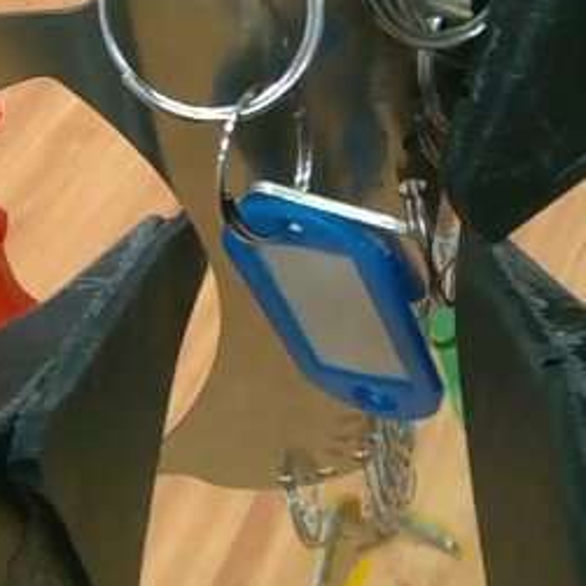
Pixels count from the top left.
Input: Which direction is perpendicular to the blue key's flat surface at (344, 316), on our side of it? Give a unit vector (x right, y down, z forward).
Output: [-0.22, 0.79, -0.57]
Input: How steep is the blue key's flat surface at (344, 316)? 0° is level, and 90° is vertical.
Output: 84°
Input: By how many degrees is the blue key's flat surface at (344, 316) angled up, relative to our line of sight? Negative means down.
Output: -55
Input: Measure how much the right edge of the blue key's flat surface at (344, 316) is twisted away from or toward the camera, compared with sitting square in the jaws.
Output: 11° toward
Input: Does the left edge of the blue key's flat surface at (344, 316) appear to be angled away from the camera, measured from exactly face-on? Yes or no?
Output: yes
